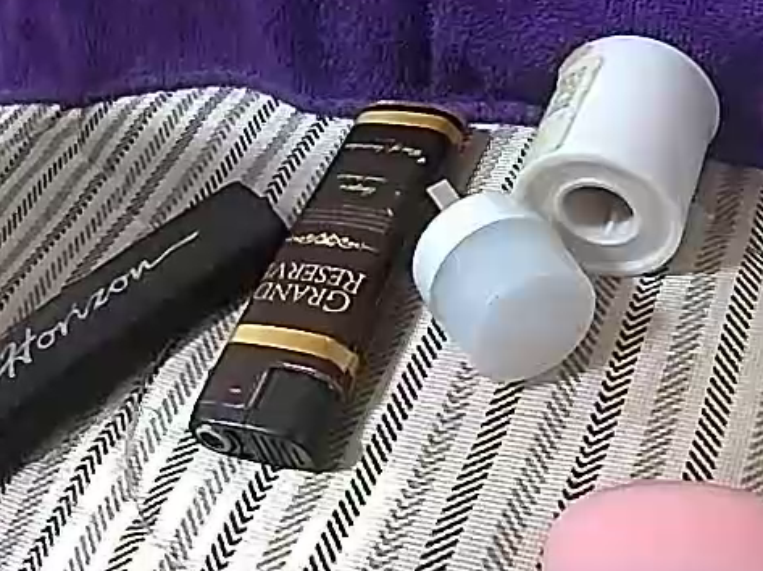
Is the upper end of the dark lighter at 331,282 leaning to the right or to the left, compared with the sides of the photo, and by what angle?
Right by 25 deg.
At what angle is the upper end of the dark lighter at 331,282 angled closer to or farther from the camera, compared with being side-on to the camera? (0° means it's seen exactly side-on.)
Farther by 37 deg.
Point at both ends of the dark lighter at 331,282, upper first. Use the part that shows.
422,100 and 249,469
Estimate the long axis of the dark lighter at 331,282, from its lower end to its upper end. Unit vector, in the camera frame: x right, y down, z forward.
(0.32, -0.74, 0.59)
